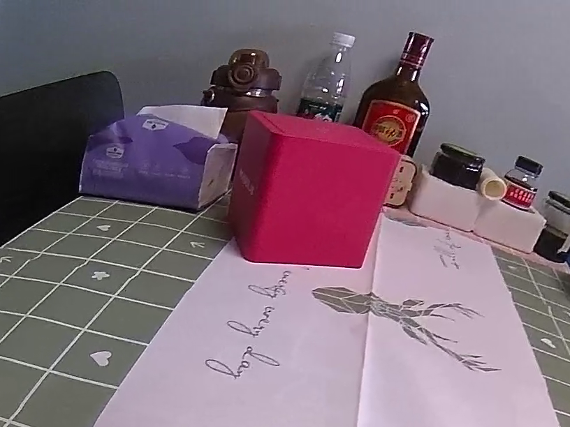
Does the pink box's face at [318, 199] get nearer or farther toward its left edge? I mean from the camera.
nearer
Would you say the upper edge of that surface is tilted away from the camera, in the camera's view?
no
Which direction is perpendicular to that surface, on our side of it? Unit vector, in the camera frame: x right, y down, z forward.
[0.23, 0.32, -0.92]
